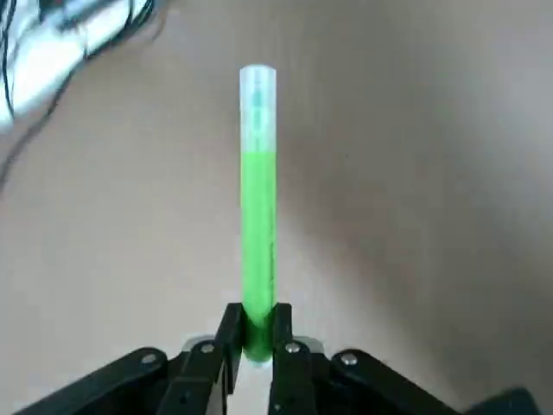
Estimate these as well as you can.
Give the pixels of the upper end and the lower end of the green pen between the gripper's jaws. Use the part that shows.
(259, 65) and (260, 361)
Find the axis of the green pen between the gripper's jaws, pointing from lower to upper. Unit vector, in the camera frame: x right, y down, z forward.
[0.00, -1.00, -0.03]
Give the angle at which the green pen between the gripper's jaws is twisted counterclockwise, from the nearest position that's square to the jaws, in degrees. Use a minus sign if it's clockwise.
0
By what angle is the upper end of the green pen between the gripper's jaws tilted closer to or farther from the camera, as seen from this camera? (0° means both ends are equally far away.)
3 degrees closer to the camera.
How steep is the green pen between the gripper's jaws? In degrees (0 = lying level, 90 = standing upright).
1 degree.
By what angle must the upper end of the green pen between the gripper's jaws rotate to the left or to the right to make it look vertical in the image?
0 degrees.
